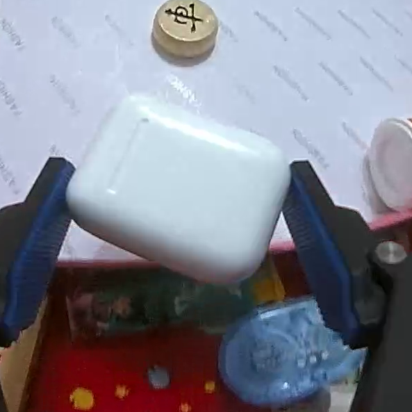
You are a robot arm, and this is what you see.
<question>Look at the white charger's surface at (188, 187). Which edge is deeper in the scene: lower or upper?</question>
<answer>upper</answer>
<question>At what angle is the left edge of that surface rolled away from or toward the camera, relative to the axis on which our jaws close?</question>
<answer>0 deg</answer>
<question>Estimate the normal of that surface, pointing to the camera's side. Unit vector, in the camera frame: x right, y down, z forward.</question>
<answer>x=0.09, y=-0.19, z=-0.98</answer>
